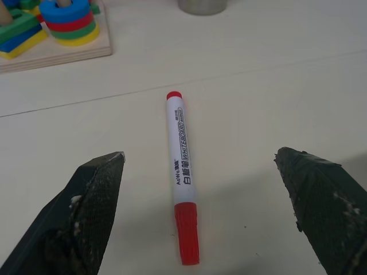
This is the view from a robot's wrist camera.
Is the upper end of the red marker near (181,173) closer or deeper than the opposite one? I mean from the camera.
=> Deeper.
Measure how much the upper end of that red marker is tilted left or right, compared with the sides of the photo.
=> Left by 5°.
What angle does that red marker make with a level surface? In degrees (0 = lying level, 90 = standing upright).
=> 1°.
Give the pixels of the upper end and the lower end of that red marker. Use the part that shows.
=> (174,91) and (190,265)
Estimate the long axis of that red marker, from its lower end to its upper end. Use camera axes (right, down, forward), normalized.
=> (-0.09, -0.80, 0.59)
